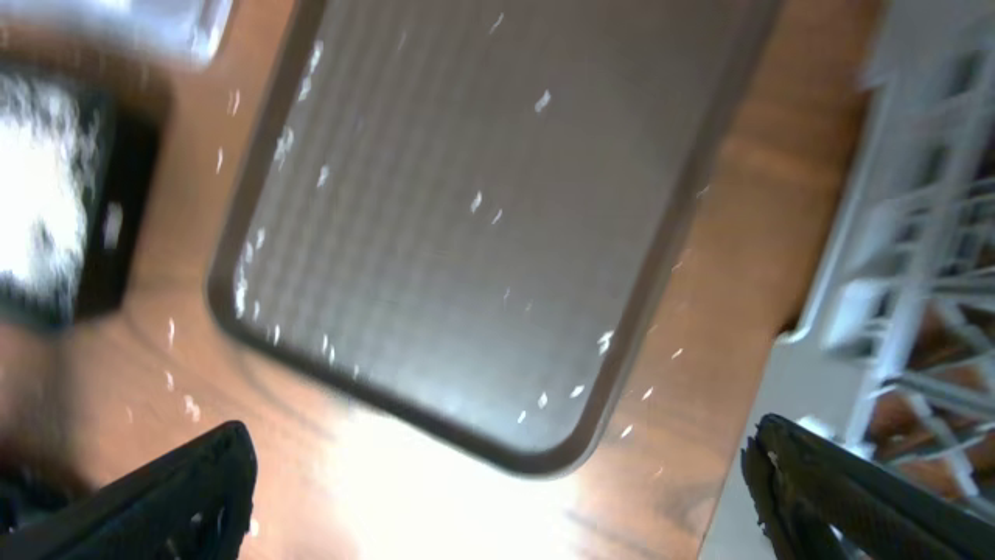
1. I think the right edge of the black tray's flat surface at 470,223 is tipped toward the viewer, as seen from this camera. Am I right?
yes
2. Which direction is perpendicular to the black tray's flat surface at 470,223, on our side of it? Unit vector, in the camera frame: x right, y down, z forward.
x=-0.19, y=0.01, z=-0.98
